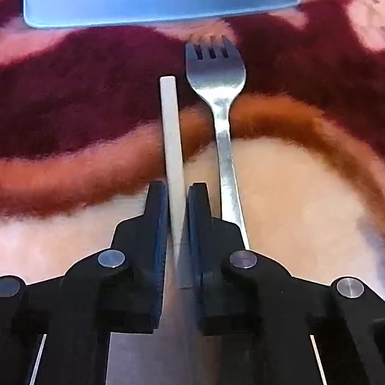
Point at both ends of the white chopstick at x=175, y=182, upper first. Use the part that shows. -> x=167, y=76 and x=184, y=288
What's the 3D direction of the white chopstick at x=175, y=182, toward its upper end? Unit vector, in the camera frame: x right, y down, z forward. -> (-0.09, -0.94, 0.33)
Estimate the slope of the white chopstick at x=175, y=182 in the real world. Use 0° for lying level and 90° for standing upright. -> 2 degrees
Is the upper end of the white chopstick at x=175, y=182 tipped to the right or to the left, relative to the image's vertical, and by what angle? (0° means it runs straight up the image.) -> 4 degrees left
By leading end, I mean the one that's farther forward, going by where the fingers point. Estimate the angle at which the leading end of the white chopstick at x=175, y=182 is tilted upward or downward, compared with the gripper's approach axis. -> 40 degrees up
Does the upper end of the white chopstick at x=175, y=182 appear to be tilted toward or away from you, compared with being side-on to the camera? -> away
